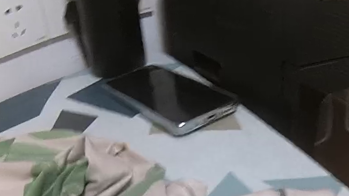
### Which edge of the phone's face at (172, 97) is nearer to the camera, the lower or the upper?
Lower

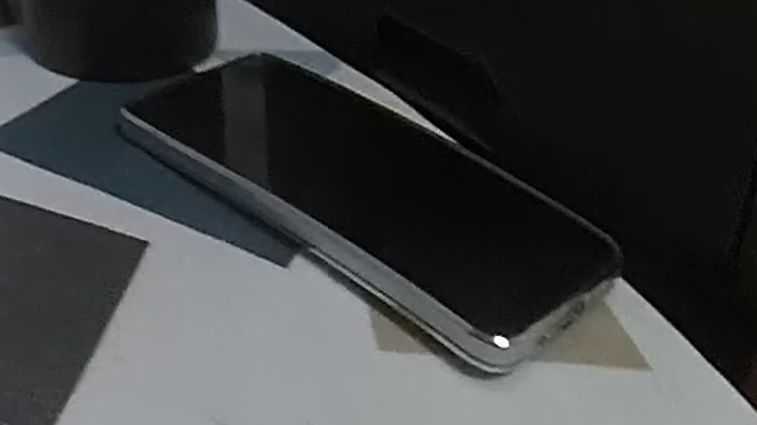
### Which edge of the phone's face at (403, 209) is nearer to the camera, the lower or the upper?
Lower

